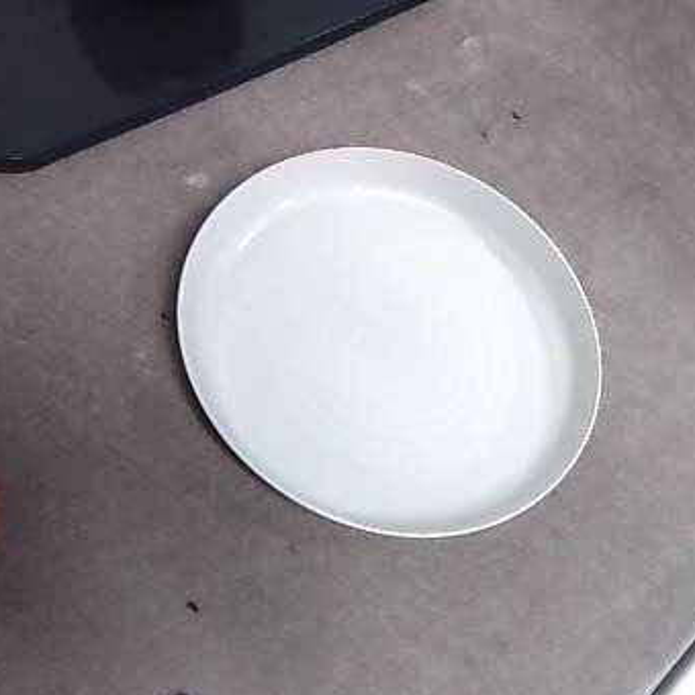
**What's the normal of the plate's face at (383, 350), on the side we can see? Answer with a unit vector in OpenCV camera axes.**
x=0.20, y=-0.45, z=-0.87

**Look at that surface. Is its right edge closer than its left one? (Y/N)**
N

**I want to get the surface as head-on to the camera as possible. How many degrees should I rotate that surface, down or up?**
Turn it 27 degrees down.

